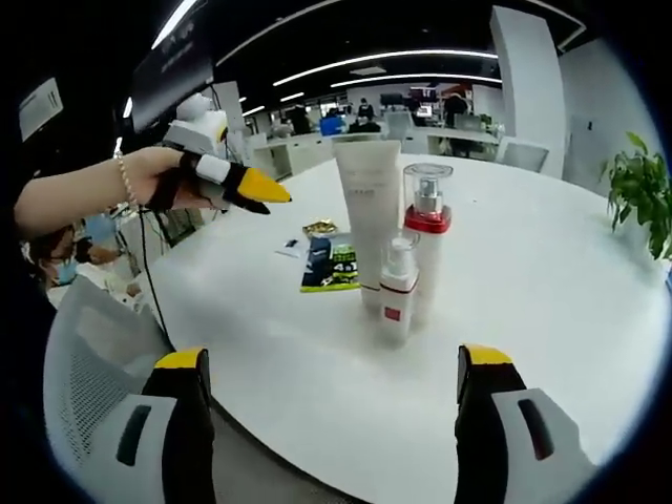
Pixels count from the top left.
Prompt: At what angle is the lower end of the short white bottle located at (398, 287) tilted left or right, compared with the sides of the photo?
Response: 4 degrees left

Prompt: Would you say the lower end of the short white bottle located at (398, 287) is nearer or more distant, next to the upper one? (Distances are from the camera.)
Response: More distant

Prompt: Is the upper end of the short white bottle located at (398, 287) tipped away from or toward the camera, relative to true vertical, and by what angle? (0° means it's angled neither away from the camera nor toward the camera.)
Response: 7 degrees away from the camera

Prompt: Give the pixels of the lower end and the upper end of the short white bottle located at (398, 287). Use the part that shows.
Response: (392, 343) and (401, 230)

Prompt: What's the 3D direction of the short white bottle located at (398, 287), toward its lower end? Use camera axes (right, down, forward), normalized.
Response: [0.10, 0.88, 0.47]

